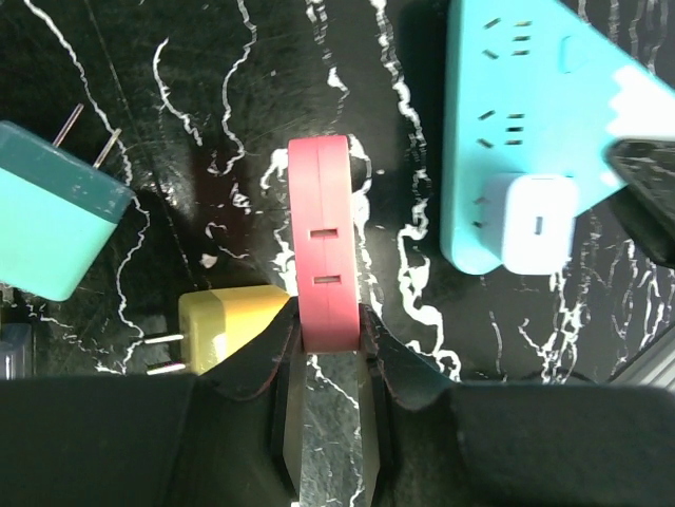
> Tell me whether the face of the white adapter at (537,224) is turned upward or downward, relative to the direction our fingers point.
Upward
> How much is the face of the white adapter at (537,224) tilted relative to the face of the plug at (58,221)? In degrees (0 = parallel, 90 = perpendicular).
37 deg
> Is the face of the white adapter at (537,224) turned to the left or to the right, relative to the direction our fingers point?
To the left
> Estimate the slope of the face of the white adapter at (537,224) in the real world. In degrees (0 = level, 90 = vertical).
38 deg
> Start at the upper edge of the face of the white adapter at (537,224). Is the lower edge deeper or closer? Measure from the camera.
Deeper
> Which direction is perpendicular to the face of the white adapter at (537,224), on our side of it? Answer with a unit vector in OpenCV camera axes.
(-0.14, 0.22, -0.96)
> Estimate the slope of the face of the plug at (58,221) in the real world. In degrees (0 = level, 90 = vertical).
3 deg
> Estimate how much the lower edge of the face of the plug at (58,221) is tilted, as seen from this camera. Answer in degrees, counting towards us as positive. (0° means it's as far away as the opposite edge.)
-10
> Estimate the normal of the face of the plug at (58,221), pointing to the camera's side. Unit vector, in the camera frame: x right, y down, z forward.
(0.49, 0.23, -0.84)
